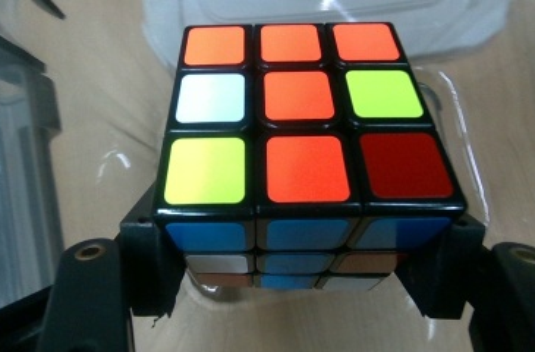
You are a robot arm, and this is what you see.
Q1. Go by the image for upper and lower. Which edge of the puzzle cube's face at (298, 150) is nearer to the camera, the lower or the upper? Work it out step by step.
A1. Normal (right, down, forward): [0.01, -0.48, -0.88]
Result: The lower edge.

